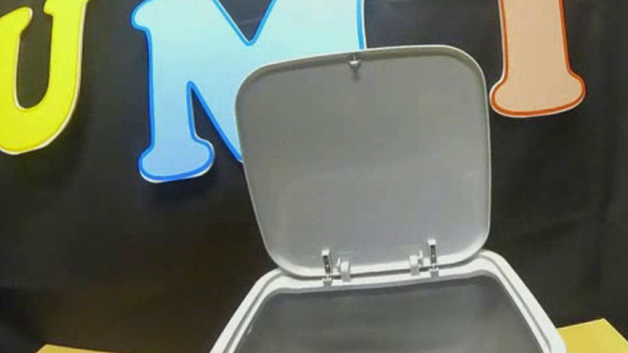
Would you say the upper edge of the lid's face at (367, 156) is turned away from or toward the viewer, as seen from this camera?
toward the viewer
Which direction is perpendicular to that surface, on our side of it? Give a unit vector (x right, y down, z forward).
x=-0.12, y=0.25, z=-0.96
